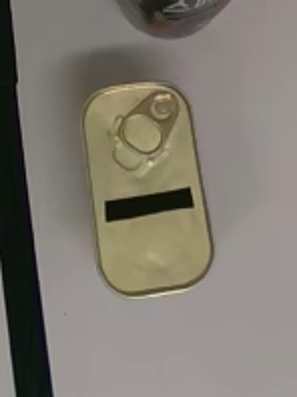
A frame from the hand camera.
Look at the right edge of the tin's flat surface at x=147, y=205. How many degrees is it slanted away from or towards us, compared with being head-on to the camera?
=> away from us by 4°
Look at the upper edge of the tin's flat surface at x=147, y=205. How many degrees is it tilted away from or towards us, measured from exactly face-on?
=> away from us by 6°
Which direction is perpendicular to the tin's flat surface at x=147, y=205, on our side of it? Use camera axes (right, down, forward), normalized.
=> [0.07, -0.11, -0.99]
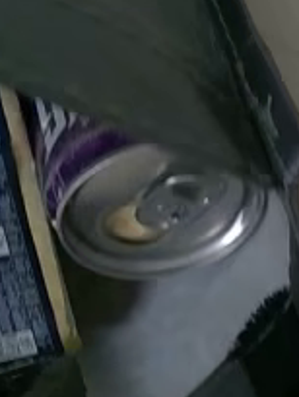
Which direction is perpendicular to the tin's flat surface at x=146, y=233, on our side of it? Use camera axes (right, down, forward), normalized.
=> [0.15, 0.69, -0.71]
